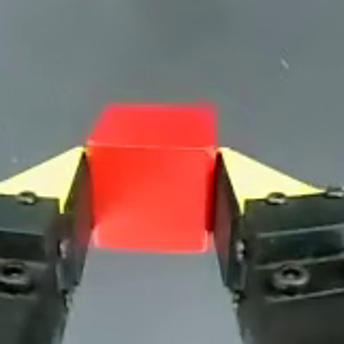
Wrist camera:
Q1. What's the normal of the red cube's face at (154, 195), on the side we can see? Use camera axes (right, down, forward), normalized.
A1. (-0.05, 0.47, -0.88)

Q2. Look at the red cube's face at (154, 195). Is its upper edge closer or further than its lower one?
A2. closer

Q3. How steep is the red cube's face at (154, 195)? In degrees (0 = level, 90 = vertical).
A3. 9°

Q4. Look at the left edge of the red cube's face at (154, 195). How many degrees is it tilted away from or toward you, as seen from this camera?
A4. 6° away from me

